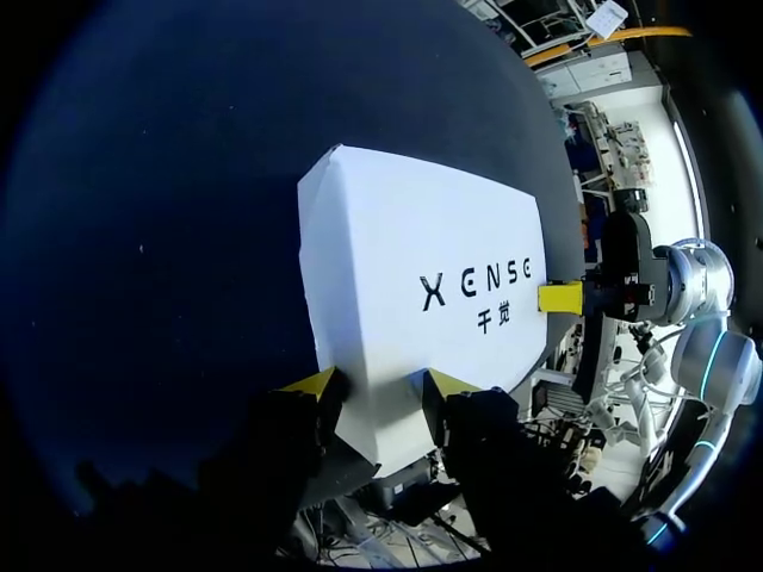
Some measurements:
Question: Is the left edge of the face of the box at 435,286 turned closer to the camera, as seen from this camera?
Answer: yes

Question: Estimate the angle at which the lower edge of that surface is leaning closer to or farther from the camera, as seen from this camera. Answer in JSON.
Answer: {"direction": "farther", "degrees": 3}

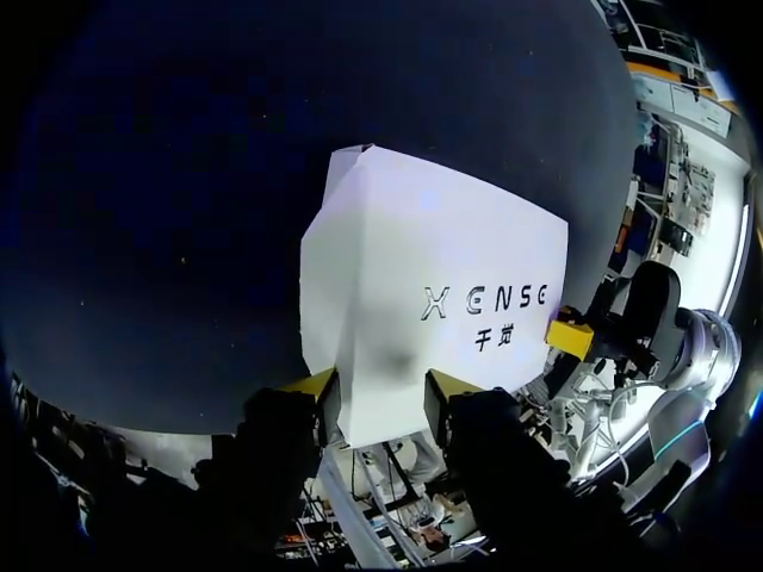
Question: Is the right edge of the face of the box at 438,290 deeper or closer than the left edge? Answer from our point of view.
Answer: deeper

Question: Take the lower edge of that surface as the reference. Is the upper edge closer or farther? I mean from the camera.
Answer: closer

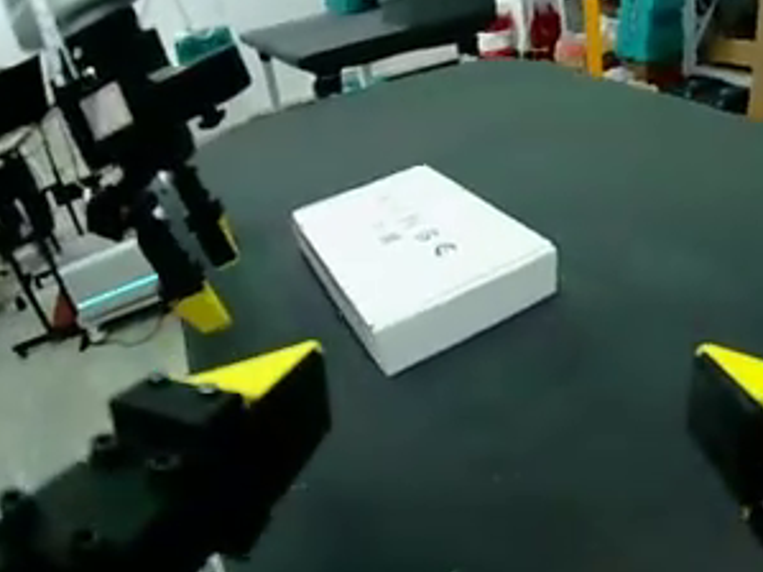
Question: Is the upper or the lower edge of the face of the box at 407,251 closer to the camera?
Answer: the lower edge

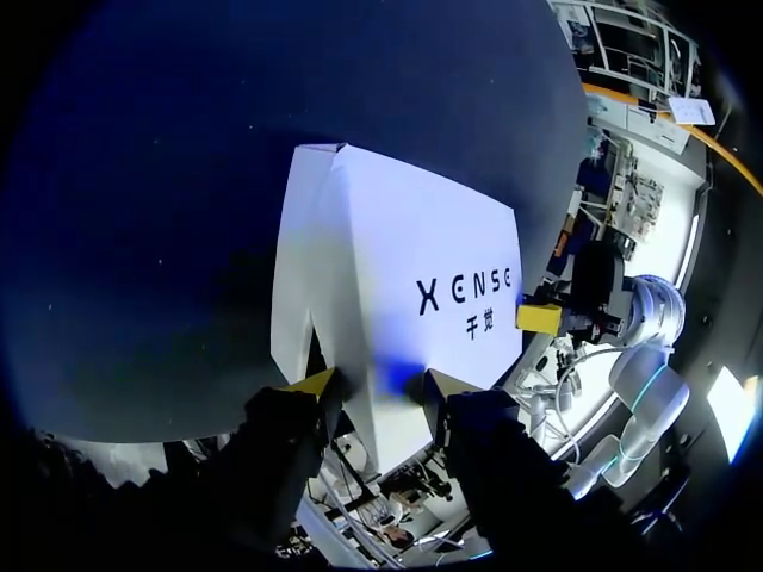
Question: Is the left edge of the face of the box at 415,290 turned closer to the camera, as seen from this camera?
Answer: yes

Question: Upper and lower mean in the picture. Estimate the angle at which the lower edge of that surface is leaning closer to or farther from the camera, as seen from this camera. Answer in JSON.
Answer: {"direction": "farther", "degrees": 2}

